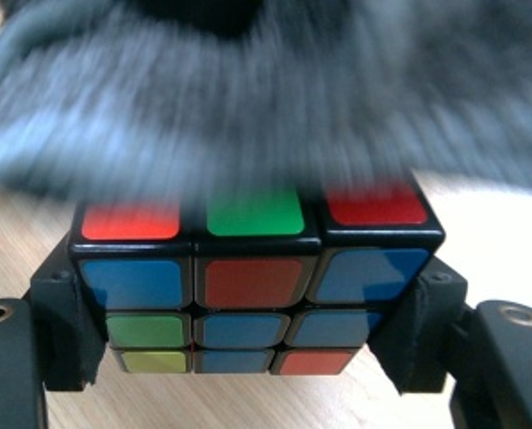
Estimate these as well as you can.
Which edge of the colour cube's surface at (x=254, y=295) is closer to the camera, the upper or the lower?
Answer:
The upper edge
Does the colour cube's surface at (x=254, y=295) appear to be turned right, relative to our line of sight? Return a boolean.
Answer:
True
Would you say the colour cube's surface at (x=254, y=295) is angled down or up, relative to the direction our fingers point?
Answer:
Down
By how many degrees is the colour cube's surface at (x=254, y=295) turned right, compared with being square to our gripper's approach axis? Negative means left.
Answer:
2
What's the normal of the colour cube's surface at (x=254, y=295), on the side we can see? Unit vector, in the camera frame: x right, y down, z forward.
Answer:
x=0.15, y=0.72, z=-0.68
